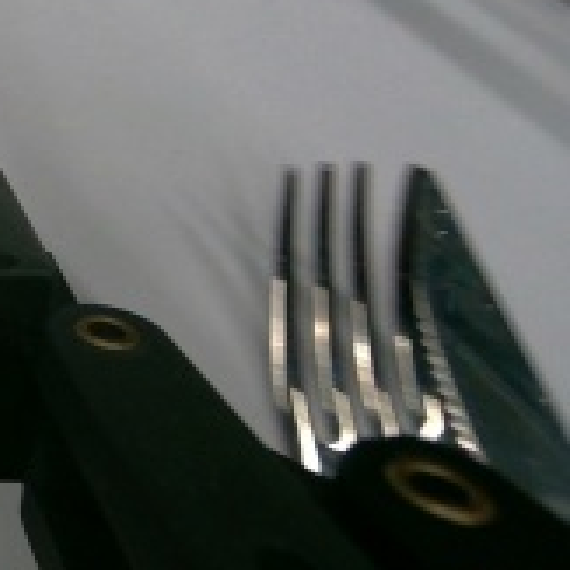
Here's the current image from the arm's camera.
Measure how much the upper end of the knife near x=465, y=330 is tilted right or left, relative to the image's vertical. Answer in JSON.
{"direction": "left", "degrees": 20}

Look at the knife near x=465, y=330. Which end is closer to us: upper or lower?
lower

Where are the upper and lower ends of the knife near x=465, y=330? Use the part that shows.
x=407, y=171 and x=535, y=515

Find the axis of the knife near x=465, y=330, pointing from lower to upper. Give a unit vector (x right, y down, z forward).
[-0.16, -0.92, 0.36]

